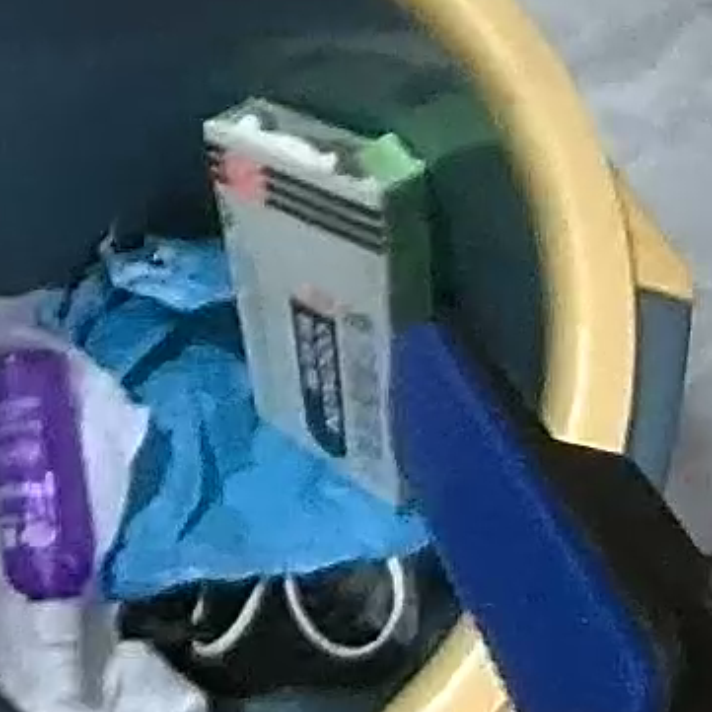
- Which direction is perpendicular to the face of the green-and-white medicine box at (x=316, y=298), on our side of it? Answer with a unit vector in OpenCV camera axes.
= [-0.67, 0.52, -0.52]
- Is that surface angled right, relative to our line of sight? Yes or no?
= no
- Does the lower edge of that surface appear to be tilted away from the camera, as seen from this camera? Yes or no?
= yes
